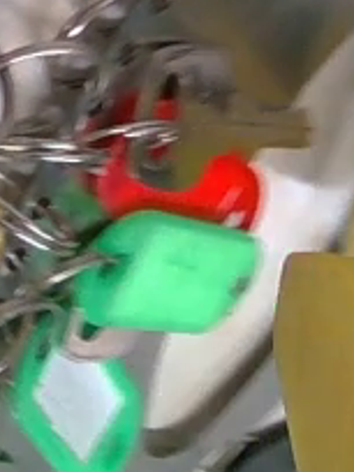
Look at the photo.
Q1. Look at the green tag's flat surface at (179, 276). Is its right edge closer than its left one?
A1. No

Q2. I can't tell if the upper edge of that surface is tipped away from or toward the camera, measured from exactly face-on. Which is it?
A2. Toward

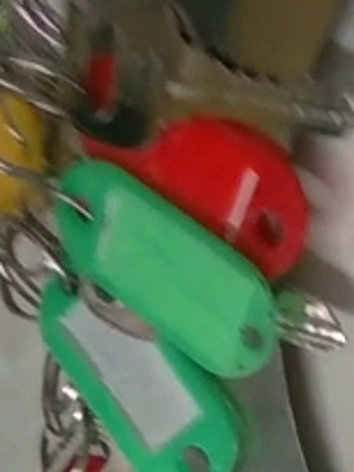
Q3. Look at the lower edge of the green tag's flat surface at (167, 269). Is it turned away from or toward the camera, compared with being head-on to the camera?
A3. Away

